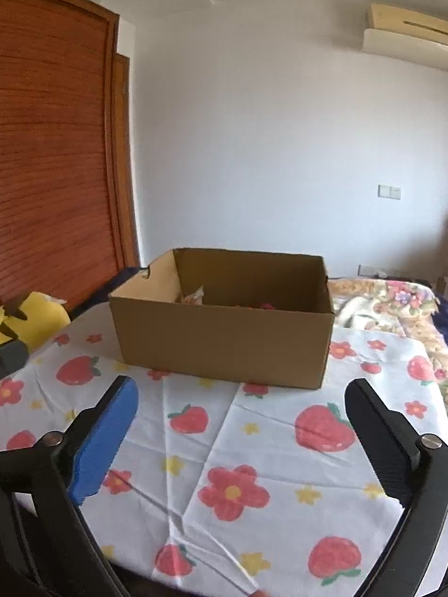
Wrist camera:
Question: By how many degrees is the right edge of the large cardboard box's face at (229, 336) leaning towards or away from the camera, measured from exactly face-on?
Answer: towards the camera by 16°

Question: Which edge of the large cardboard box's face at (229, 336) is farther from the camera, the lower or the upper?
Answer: the lower edge

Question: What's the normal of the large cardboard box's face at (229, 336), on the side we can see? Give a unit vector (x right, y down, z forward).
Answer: x=-0.24, y=0.47, z=-0.85

